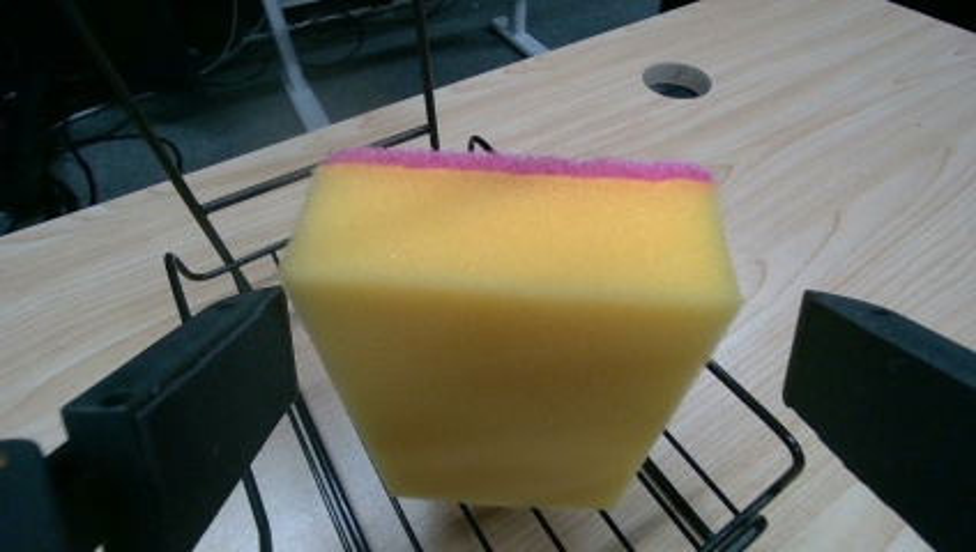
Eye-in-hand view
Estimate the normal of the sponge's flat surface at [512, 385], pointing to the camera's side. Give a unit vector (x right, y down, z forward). [-0.07, 0.75, -0.66]
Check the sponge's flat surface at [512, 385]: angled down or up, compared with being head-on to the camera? down
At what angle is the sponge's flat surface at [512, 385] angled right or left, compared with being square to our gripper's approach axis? left by 5 deg
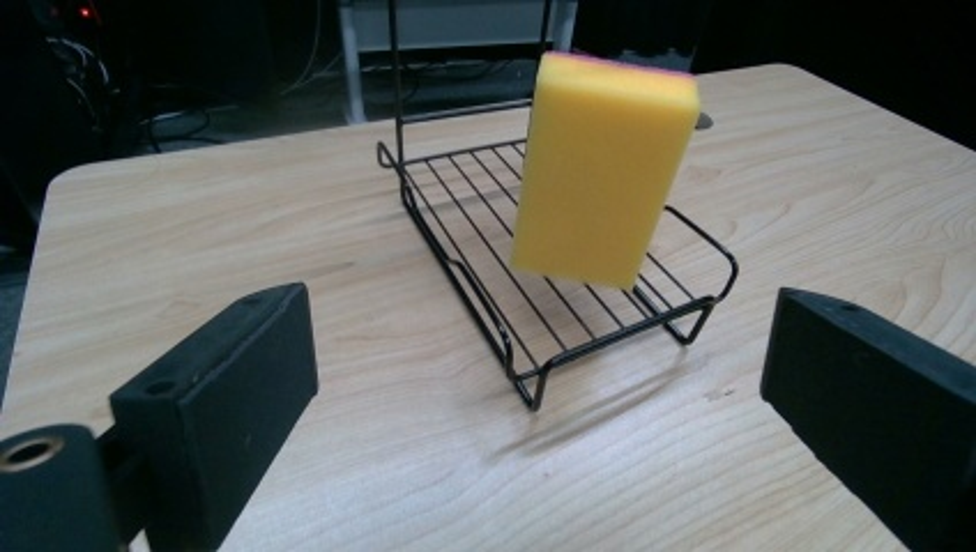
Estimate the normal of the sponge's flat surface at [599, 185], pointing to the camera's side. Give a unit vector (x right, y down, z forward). [-0.17, 0.65, -0.74]
